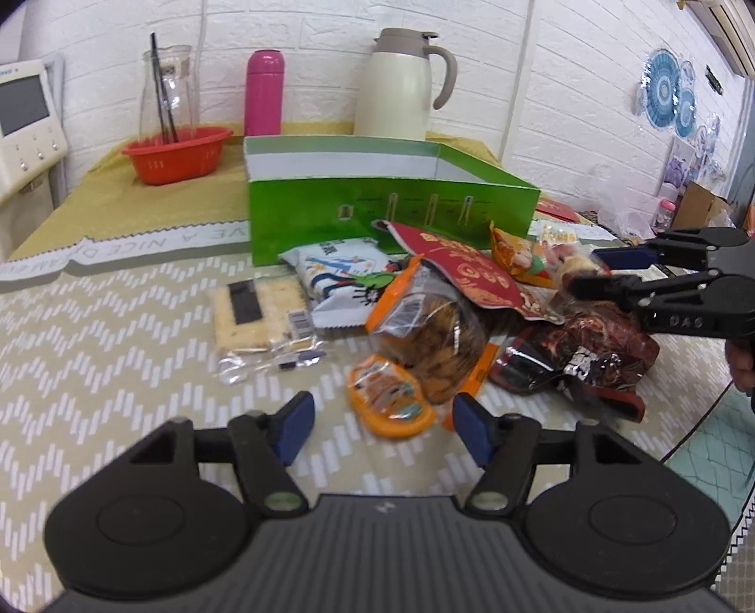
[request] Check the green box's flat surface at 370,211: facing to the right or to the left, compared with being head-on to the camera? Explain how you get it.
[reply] Normal (right, down, forward): (0.35, 0.59, -0.72)
Result: right
